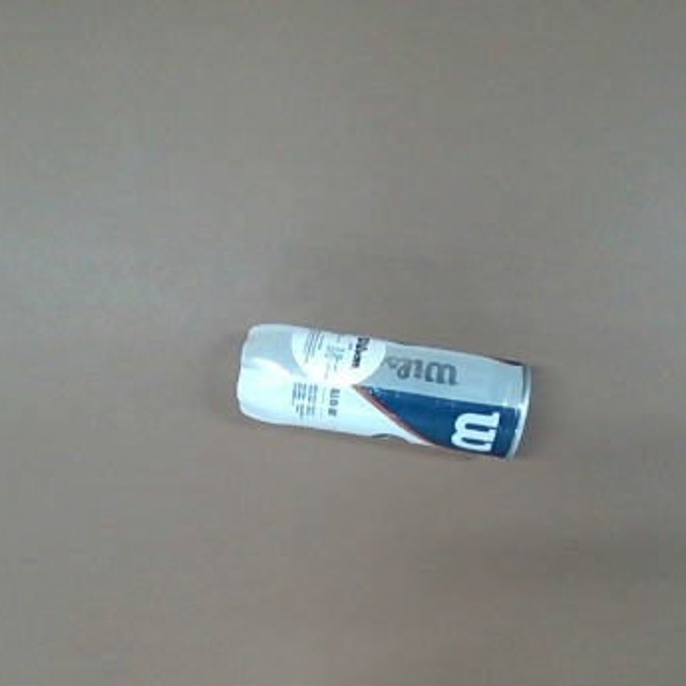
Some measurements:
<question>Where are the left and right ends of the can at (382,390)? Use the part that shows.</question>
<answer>(240,367) and (526,413)</answer>
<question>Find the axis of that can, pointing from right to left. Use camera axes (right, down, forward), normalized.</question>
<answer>x=-0.99, y=-0.15, z=0.06</answer>
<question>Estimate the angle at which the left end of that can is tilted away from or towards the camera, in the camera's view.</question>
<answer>0 degrees</answer>
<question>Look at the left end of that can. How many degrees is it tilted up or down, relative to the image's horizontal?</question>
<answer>up by 9 degrees</answer>
